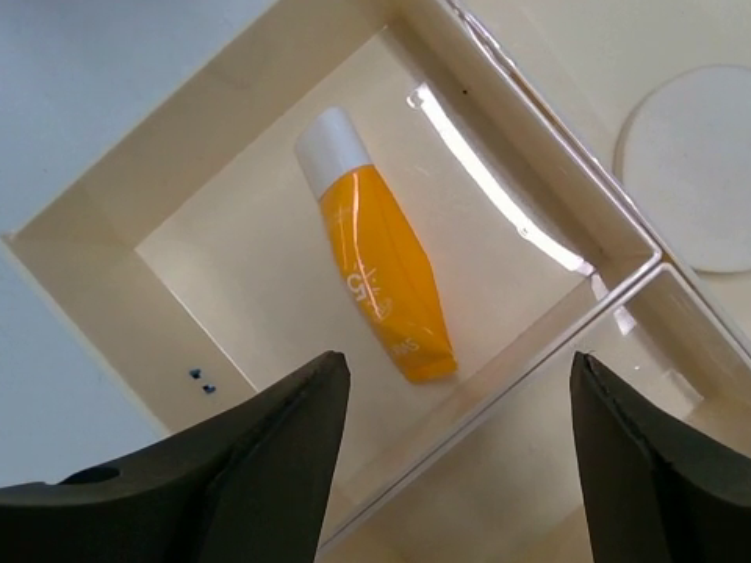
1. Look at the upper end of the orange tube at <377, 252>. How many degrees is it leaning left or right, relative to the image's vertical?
24 deg left.
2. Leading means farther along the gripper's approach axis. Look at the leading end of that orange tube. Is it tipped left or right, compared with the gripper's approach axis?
Left.
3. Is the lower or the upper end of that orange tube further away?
Upper.
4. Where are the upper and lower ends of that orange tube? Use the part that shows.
<315, 113> and <435, 383>
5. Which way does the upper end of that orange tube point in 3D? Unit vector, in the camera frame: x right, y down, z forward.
(-0.40, -0.91, 0.09)
